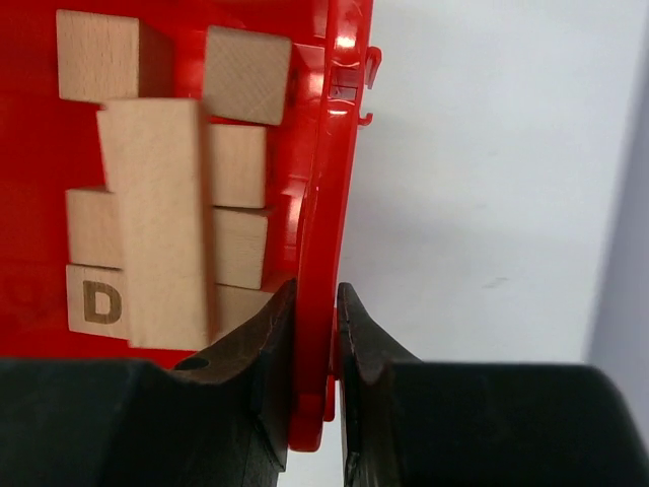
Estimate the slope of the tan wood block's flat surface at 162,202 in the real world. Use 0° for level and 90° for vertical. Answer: 24°
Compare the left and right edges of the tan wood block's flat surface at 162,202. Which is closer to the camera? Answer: Right
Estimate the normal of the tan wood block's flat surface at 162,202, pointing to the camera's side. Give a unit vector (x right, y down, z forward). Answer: [-0.08, 0.21, -0.97]
